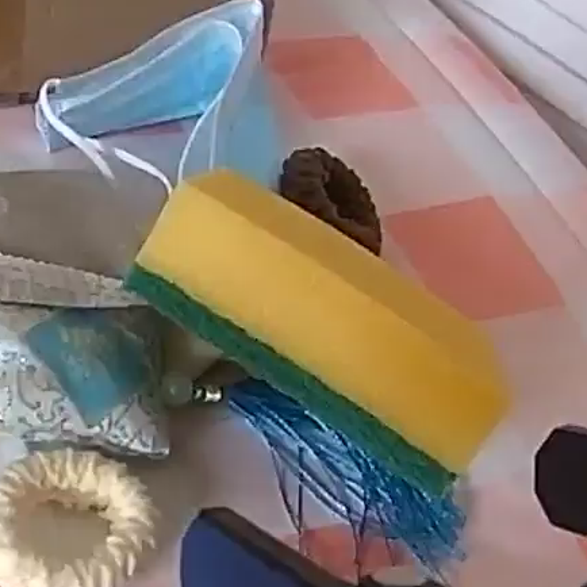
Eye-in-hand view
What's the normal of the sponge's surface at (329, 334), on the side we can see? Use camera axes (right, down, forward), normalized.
x=-0.10, y=0.17, z=-0.98
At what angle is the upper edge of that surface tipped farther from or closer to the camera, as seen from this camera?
closer by 12 deg
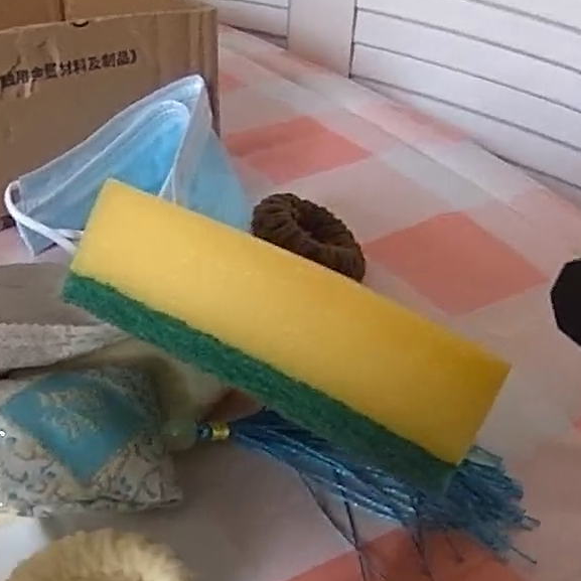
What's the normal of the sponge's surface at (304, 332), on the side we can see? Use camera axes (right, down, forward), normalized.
x=-0.10, y=0.09, z=-0.99
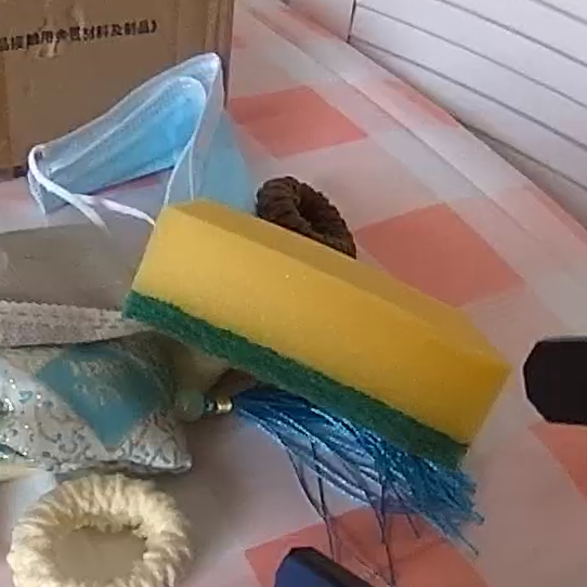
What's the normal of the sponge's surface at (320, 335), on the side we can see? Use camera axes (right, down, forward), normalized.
x=-0.05, y=0.16, z=-0.98
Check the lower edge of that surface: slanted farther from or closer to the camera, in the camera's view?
farther
